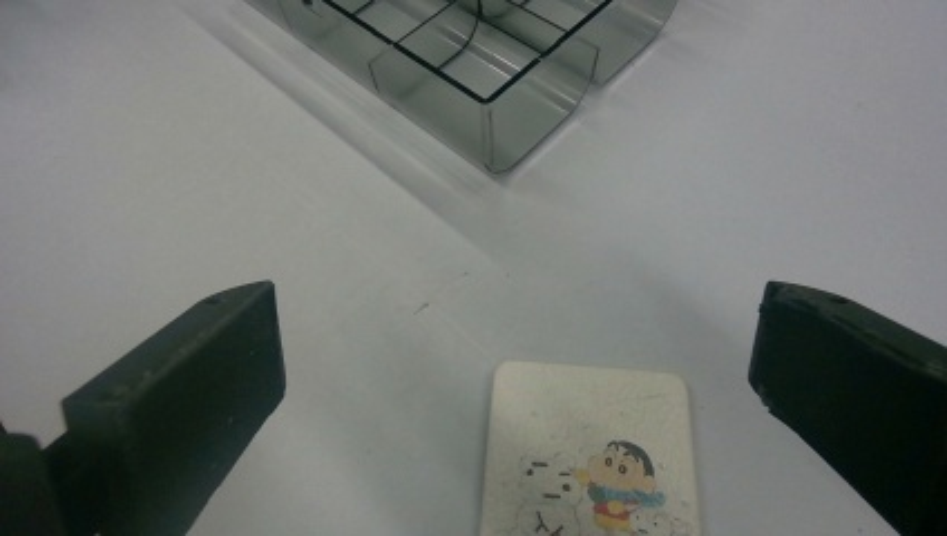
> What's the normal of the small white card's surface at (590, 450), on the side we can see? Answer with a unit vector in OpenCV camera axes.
x=-0.04, y=-0.46, z=-0.89
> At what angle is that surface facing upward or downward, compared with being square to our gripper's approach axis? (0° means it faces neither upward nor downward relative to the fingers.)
45° up
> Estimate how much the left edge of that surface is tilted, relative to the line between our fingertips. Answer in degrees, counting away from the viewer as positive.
3
